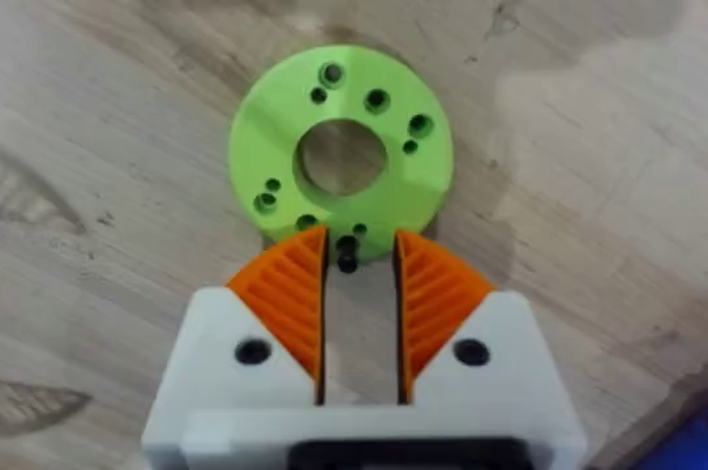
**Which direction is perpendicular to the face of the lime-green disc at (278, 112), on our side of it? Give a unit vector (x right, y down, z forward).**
[0.00, 0.42, -0.91]

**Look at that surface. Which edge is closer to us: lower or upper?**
upper

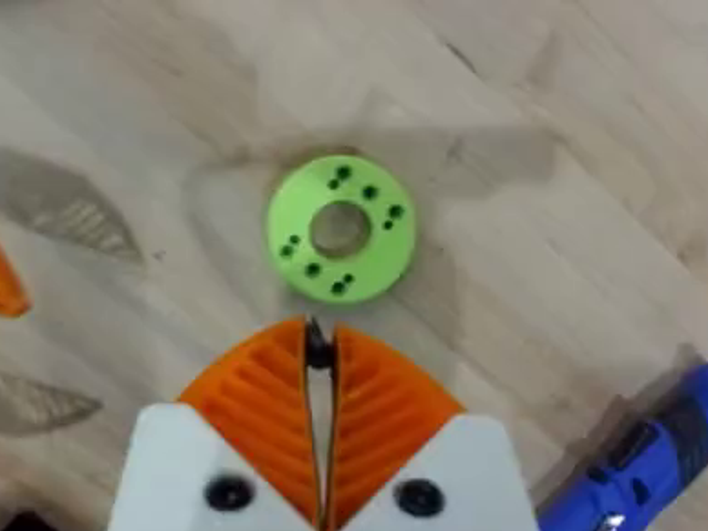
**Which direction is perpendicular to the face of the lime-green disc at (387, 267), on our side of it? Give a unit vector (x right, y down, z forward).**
[0.08, 0.18, -0.98]

